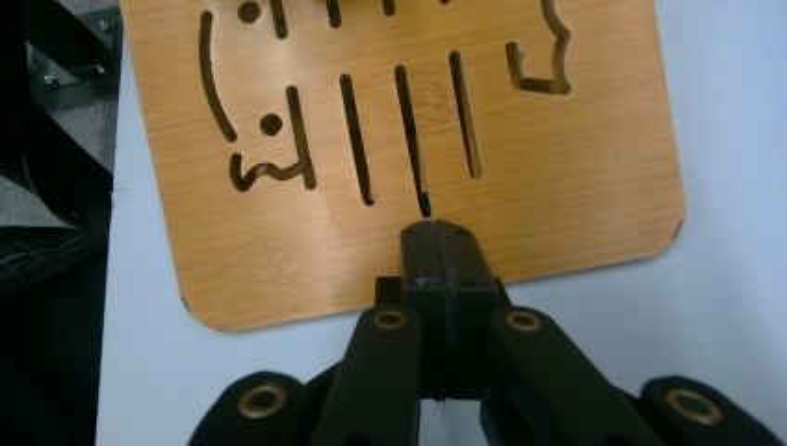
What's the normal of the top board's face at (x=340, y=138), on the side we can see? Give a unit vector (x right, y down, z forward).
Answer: x=-0.07, y=-0.10, z=-0.99
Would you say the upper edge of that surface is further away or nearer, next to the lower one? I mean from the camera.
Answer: further away
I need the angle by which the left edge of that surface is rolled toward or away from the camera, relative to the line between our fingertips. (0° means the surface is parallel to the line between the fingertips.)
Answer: 5° away from the camera
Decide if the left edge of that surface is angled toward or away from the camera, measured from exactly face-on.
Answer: away from the camera
